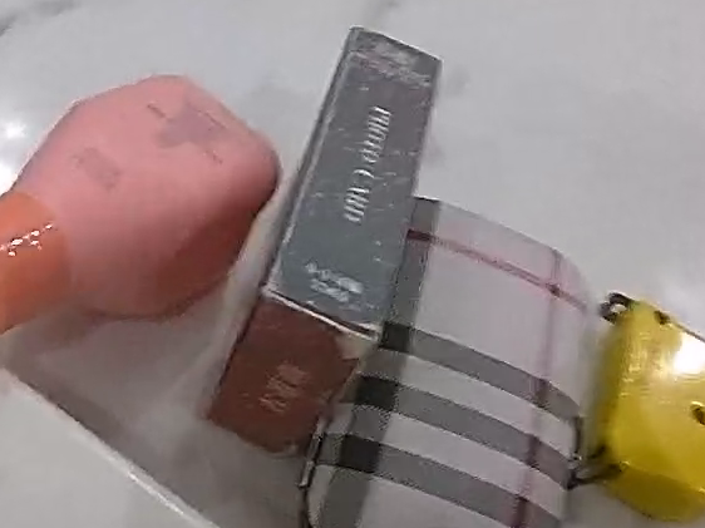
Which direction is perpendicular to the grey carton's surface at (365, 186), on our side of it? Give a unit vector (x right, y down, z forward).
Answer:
[0.34, -0.55, -0.76]
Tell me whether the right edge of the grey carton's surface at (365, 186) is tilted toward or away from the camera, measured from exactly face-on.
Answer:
away from the camera
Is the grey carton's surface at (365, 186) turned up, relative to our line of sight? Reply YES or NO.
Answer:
YES
